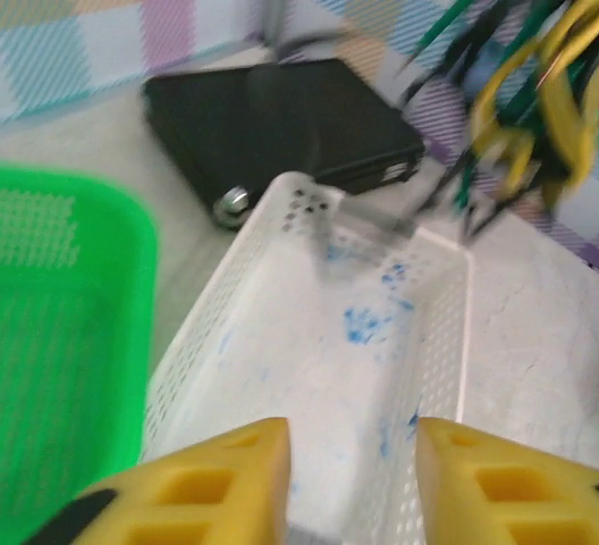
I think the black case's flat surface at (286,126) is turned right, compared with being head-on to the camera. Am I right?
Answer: Yes
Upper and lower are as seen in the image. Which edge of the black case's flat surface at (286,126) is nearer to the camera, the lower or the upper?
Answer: Lower
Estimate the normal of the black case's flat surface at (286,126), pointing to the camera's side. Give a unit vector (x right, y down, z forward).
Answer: (0.22, -0.58, -0.79)
